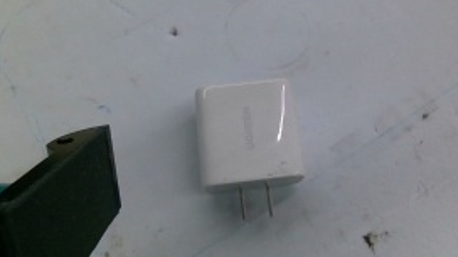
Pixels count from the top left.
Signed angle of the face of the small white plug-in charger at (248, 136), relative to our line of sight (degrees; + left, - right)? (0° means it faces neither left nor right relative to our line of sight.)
0

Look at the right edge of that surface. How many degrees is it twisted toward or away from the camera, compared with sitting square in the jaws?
away by 1 degree

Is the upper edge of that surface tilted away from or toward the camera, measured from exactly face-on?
away

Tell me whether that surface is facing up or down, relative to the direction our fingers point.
up

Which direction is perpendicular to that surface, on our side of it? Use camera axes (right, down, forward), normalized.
[-0.05, -0.32, -0.95]

